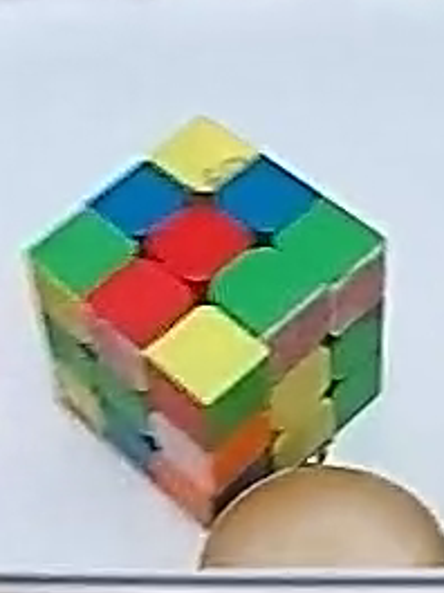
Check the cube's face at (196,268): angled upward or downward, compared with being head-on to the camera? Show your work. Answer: Normal (right, down, forward): [-0.06, -0.60, -0.79]
Result: Upward
